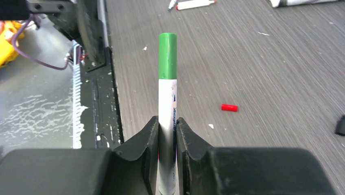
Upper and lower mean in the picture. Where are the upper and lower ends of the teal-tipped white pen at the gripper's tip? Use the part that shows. (168, 33) and (166, 194)
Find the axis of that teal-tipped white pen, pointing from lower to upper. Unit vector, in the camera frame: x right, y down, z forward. x=0.02, y=-0.99, z=-0.14
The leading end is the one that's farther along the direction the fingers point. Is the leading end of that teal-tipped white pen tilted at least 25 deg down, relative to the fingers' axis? No.
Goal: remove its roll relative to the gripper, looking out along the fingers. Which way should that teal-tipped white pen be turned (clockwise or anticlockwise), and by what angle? Turn it 1 deg anticlockwise.
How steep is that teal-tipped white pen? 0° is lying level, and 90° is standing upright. 31 deg.
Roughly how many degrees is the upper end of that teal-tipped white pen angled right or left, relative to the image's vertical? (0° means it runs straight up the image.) 1 deg right.
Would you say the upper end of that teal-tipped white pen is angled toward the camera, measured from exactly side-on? Yes.
